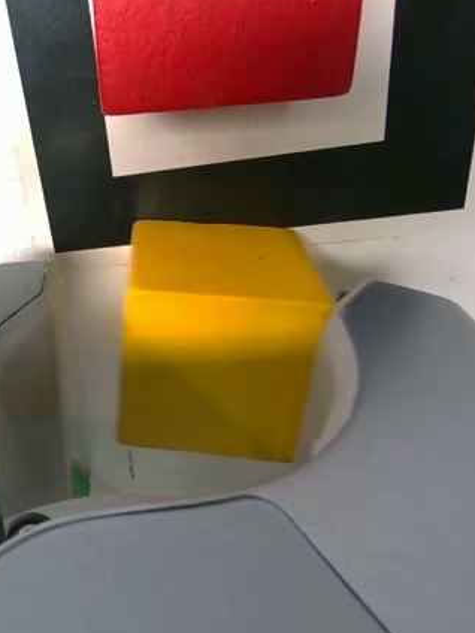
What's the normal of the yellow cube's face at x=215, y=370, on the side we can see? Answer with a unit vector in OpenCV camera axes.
[0.01, 0.39, -0.92]
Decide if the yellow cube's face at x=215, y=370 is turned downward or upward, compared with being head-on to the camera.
down
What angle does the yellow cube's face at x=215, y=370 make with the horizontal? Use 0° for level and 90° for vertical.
8°
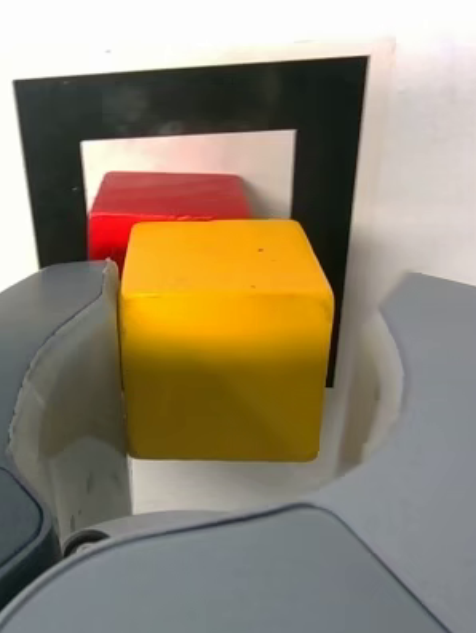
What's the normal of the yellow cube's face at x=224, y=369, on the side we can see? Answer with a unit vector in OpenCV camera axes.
[0.05, 0.38, -0.92]
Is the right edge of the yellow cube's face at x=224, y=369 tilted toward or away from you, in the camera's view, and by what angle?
2° away
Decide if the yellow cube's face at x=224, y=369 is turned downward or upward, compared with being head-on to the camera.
down
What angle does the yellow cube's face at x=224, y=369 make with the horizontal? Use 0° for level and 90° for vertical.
6°
